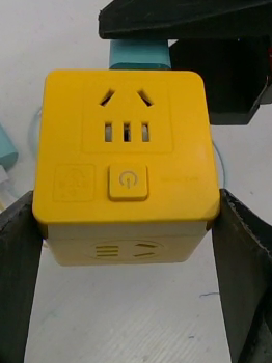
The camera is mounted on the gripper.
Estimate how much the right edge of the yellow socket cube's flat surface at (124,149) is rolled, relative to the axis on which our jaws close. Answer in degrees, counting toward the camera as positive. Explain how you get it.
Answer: Normal (right, down, forward): x=0.06, y=-0.33, z=-0.94
Line between the fingertips: x=1.00, y=0.01, z=-0.03
Result: -5
